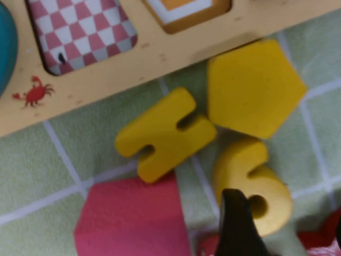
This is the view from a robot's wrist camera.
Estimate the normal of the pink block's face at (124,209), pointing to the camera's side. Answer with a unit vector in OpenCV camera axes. [-0.18, -0.93, -0.31]
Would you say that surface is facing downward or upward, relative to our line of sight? upward
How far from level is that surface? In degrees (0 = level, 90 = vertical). 89 degrees
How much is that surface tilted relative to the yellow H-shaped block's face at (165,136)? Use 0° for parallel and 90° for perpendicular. 86 degrees
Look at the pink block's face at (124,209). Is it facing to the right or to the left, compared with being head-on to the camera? to the left
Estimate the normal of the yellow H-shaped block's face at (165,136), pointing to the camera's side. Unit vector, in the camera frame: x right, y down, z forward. [0.02, 0.23, -0.97]
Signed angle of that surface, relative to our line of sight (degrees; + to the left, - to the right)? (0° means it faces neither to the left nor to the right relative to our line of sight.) -1
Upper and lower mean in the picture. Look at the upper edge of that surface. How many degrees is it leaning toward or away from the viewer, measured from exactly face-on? 15 degrees toward the viewer
